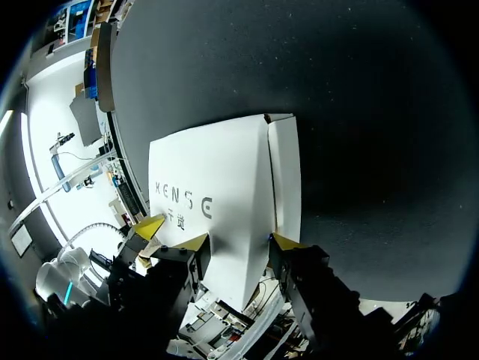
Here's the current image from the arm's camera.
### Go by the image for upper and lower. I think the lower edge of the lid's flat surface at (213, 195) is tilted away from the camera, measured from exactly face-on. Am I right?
yes

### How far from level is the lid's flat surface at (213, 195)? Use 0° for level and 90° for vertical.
19 degrees

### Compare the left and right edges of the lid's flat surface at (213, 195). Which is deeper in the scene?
the left edge

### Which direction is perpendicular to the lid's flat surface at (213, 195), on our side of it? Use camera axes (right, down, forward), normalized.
[-0.62, 0.09, -0.78]

